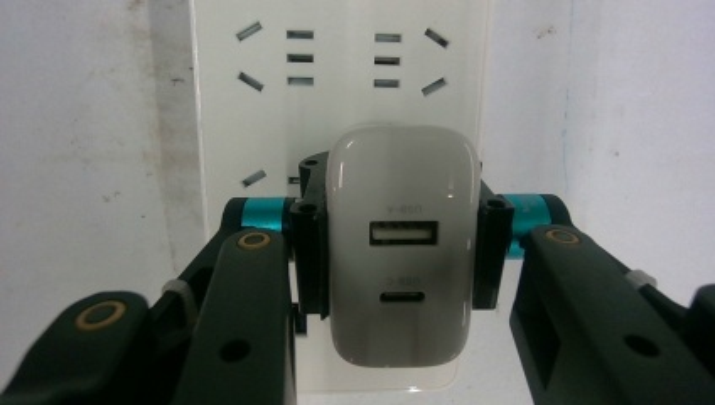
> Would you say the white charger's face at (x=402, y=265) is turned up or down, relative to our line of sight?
Down
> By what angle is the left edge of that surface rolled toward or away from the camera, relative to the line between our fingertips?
2 deg away
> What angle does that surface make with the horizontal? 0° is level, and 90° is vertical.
5 deg
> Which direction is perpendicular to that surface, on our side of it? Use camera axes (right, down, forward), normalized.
(-0.03, 0.19, -0.98)
